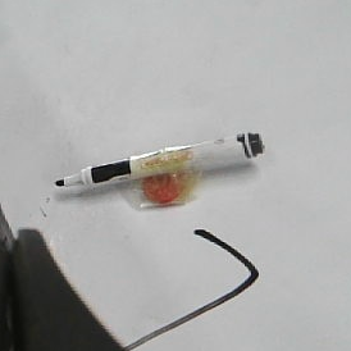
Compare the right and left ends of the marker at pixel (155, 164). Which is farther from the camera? left
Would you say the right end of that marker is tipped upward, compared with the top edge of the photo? yes
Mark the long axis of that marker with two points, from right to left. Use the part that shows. (263, 144) and (55, 183)
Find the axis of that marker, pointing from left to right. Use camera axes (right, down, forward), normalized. [0.97, -0.19, -0.15]
